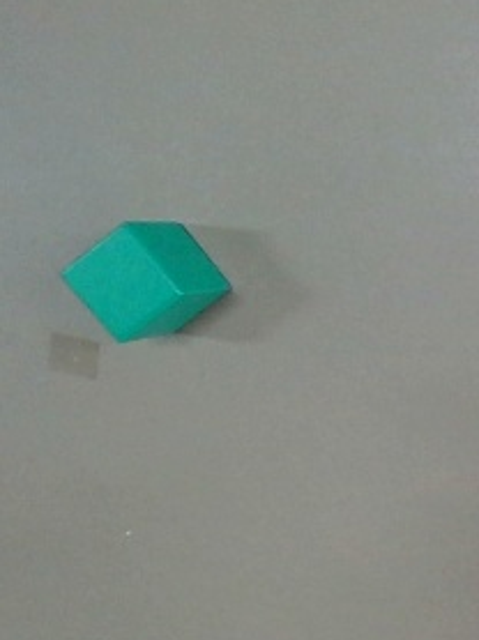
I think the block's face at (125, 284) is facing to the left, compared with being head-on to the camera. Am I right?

Yes.

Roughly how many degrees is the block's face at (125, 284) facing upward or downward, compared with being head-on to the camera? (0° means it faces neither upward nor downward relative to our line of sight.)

7 degrees down.

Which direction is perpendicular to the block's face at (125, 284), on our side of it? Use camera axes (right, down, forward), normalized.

x=-0.48, y=0.13, z=-0.87

